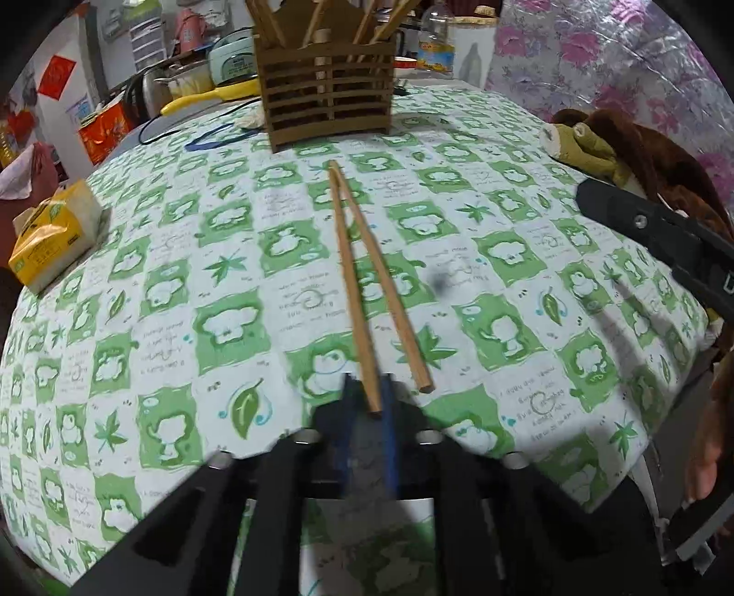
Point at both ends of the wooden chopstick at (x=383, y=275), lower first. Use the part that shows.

(x=429, y=392) and (x=333, y=159)

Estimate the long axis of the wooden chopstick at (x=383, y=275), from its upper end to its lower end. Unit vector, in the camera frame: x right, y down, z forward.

(0.27, 0.78, -0.57)

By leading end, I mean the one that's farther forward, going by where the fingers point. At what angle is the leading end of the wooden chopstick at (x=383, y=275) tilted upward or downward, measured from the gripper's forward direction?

Upward by 41°

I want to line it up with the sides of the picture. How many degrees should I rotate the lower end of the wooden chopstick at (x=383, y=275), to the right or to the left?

Turn it to the left by 22°

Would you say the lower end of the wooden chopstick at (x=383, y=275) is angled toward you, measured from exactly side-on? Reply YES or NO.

YES

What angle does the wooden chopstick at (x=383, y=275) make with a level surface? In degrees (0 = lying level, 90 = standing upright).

1°

